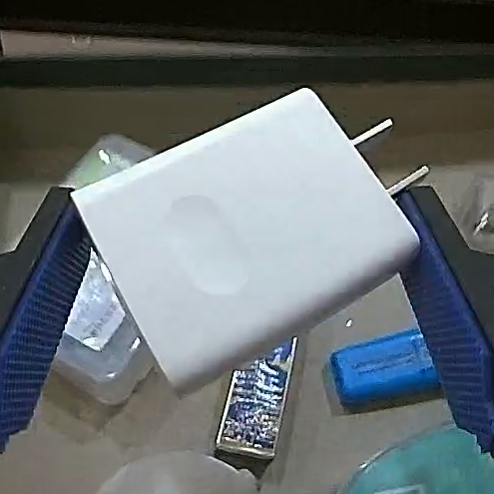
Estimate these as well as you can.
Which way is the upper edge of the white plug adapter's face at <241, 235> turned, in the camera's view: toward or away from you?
Away from me
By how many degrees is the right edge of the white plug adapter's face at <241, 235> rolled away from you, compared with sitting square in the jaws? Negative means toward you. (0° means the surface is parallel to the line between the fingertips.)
4
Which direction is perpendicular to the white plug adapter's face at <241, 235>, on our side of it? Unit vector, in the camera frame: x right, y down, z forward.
[0.09, -0.33, -0.94]
